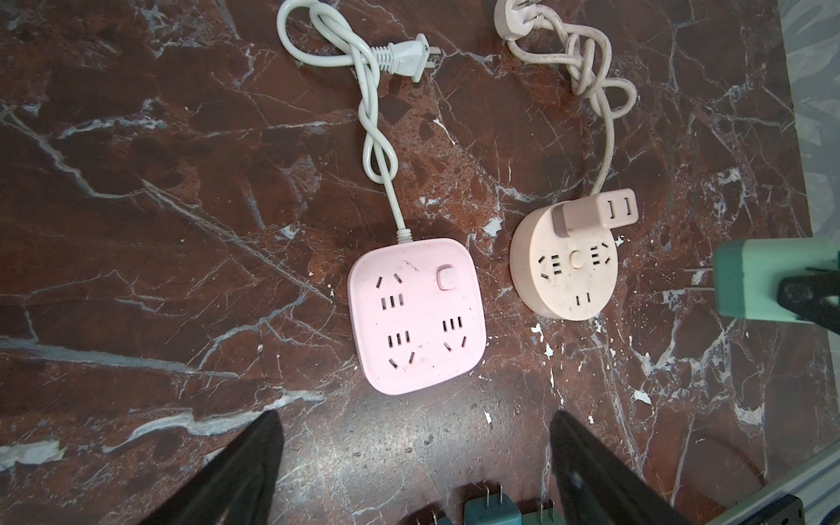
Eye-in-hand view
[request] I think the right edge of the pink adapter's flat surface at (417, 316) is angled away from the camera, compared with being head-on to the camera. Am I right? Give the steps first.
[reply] Normal (right, down, forward): [0.32, -0.07, -0.95]
Result: yes
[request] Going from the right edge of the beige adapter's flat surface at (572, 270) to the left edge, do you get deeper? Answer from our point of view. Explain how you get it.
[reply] Normal (right, down, forward): [0.31, -0.06, -0.95]
Result: no
